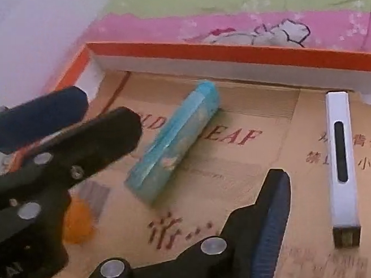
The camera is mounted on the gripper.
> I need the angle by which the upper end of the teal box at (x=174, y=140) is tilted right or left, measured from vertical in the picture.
35° right
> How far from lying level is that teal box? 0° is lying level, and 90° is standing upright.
3°
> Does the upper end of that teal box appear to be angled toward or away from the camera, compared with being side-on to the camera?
away
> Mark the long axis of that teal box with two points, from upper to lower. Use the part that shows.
(x=215, y=84) and (x=136, y=197)
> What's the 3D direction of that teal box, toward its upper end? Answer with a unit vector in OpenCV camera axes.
x=0.56, y=-0.77, z=0.32
